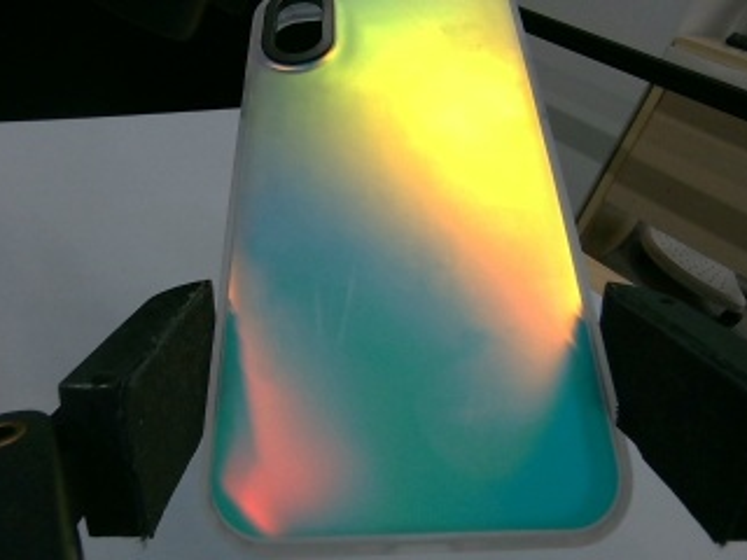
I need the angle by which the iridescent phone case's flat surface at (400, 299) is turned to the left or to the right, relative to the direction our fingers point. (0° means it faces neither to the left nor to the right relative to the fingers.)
left by 4 degrees
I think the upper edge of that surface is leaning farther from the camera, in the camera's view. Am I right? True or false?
true
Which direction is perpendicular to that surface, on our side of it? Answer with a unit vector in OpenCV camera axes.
[-0.02, -0.35, -0.94]
